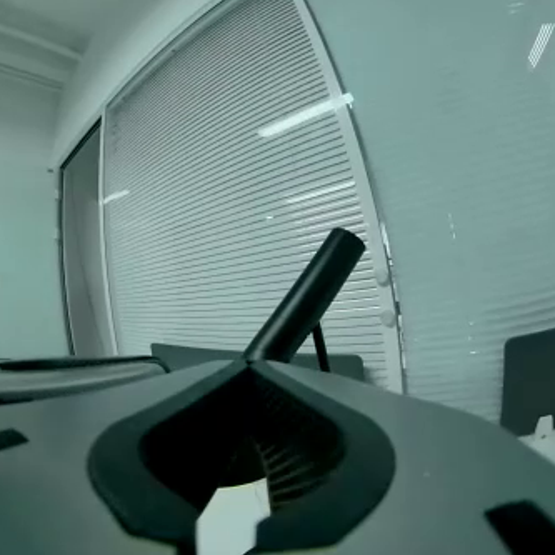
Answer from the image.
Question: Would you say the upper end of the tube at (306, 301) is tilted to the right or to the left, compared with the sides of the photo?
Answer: right

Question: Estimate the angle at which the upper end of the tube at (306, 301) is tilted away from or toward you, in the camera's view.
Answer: 5° away

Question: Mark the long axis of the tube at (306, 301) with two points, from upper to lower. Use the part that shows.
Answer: (351, 232) and (258, 369)

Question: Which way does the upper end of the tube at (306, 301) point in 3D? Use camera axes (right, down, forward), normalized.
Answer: [0.58, -0.81, 0.10]

